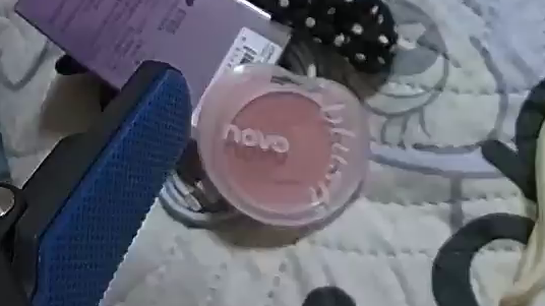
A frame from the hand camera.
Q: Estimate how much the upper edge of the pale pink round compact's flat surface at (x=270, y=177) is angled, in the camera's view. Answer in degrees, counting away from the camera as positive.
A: -6
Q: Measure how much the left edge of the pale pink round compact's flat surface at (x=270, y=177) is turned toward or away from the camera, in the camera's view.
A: toward by 11°
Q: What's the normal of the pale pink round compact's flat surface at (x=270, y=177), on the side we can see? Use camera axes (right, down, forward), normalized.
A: x=0.19, y=0.06, z=-0.98
